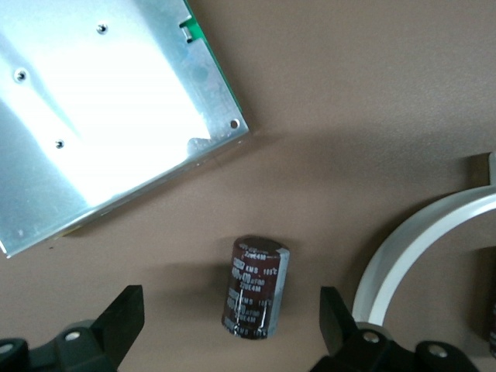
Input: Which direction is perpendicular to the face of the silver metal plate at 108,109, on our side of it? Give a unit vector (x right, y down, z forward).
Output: (-0.03, 0.11, -0.99)
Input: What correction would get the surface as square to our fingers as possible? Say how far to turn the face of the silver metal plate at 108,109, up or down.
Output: turn it up by 2 degrees
